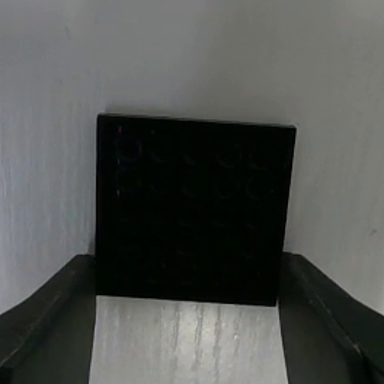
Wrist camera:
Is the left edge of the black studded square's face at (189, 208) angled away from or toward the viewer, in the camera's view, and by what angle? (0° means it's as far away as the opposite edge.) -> Away by 1 degree
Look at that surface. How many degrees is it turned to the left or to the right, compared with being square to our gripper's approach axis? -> Left by 1 degree
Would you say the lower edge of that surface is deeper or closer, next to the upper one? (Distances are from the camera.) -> Deeper
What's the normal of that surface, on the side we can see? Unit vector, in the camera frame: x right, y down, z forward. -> x=-0.02, y=0.28, z=-0.96
